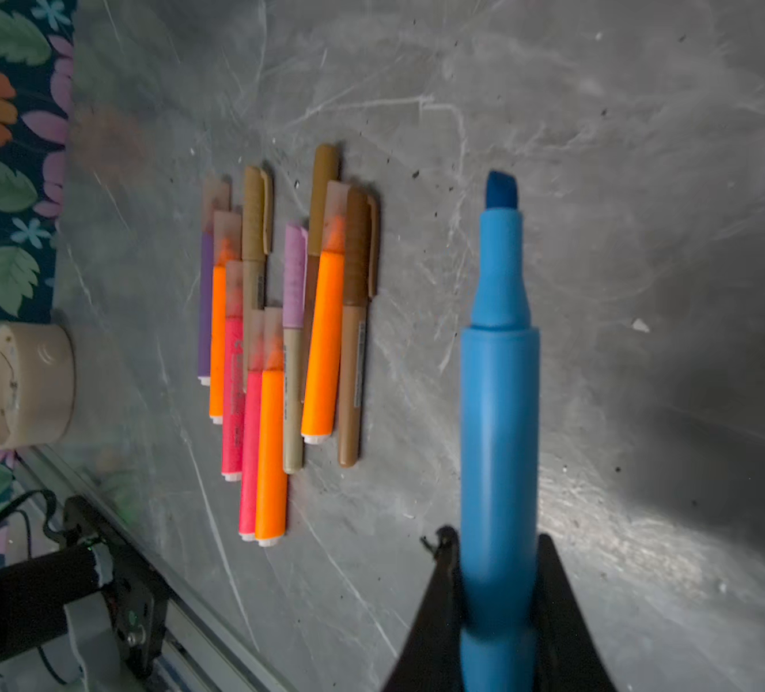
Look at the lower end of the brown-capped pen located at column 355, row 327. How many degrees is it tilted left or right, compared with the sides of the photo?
4 deg left
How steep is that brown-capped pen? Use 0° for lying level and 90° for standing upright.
1 deg
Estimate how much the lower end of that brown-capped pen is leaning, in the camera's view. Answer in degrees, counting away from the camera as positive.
3
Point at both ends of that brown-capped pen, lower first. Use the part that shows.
column 346, row 467 and column 365, row 189
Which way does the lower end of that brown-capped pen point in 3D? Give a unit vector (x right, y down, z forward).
(-0.07, 0.99, 0.09)
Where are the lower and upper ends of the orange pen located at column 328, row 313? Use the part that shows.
column 317, row 444 and column 339, row 182
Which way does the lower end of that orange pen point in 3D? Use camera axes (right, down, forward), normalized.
(-0.08, 0.99, 0.07)
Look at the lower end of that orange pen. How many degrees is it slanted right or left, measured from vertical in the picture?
5 deg left
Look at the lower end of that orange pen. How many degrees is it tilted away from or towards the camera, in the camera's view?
1 deg away
